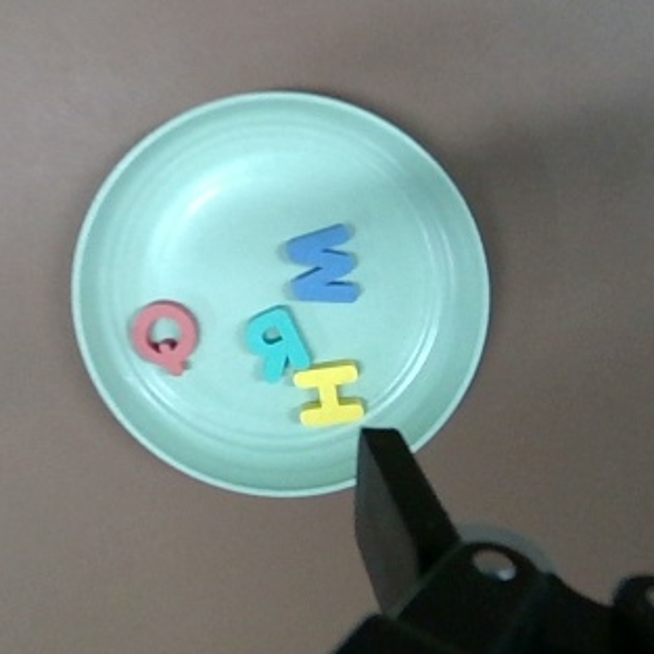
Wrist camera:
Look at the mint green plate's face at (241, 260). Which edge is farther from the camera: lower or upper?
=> Lower.
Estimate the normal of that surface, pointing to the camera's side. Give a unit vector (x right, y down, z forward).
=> (0.08, 0.29, -0.95)
